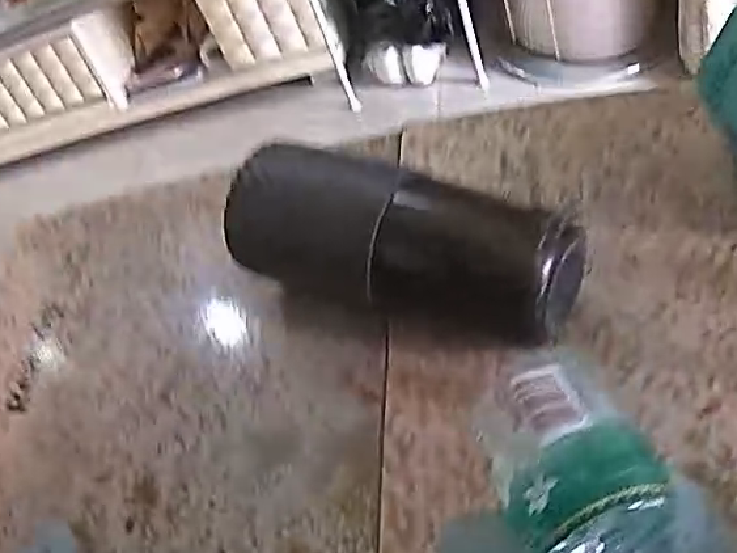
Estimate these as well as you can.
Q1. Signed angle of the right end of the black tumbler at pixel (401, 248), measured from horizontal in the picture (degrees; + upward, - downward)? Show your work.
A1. Ends: right (576, 303); left (225, 198)
Result: -17

